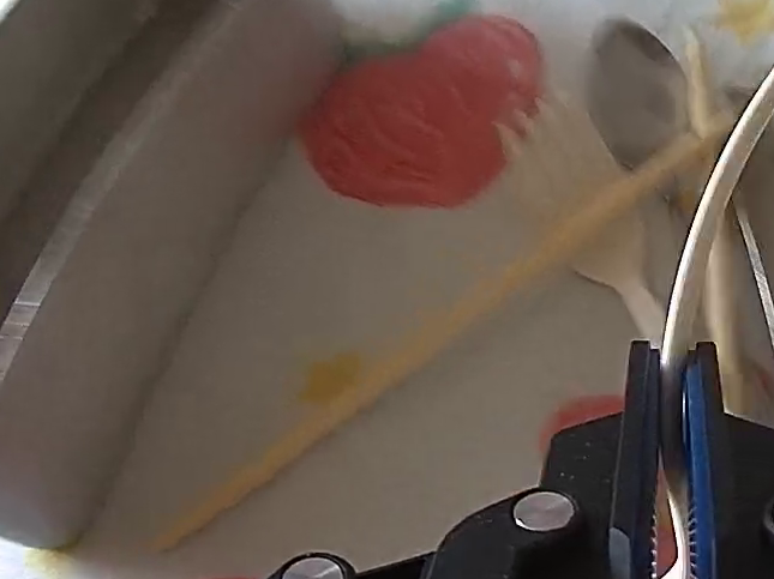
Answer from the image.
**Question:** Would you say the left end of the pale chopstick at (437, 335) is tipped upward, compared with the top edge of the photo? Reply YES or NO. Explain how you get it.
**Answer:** Ends: left (155, 550); right (728, 119)
Result: NO

